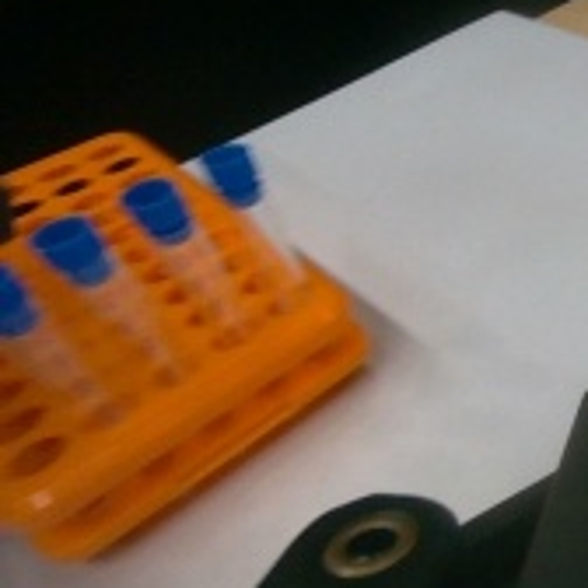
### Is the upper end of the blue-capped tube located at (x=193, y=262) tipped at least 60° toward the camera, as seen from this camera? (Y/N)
N

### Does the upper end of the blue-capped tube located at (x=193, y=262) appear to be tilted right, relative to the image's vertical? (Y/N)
N

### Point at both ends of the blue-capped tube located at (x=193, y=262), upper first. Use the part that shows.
(x=143, y=180) and (x=241, y=340)

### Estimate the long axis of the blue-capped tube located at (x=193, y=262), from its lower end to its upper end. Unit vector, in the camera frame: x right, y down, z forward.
[-0.28, -0.64, -0.72]

